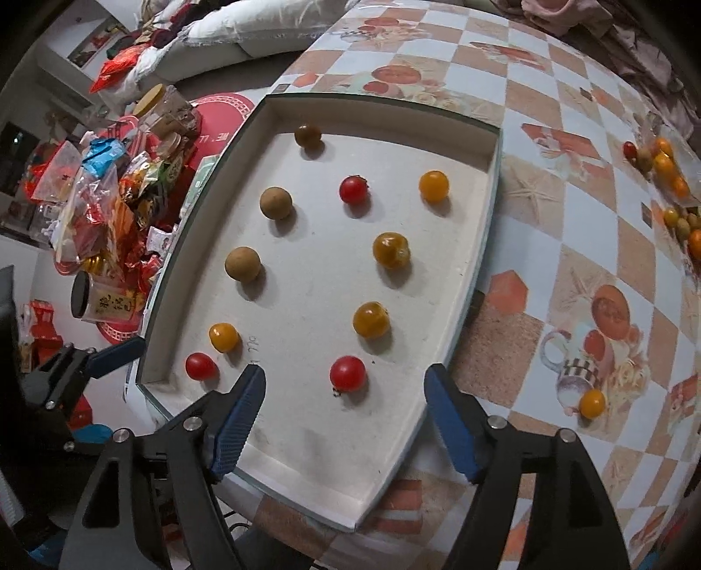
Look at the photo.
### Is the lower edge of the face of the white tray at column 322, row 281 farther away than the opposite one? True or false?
False

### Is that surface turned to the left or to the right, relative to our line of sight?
To the left

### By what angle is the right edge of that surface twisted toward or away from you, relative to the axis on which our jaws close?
Toward me by 13°

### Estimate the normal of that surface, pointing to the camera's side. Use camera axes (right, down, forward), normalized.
[-0.19, -0.21, -0.96]

